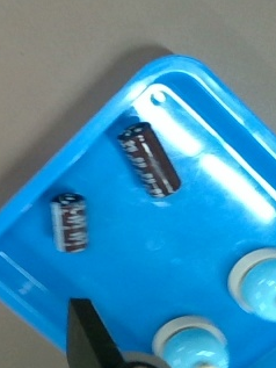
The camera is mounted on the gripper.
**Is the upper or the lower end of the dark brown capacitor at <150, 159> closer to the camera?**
upper

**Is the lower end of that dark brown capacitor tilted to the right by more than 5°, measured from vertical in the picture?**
yes

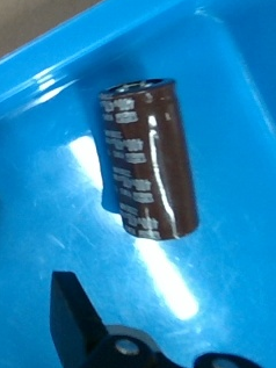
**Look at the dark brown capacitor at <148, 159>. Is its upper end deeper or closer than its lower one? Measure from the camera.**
closer

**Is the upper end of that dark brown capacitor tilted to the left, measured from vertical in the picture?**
yes

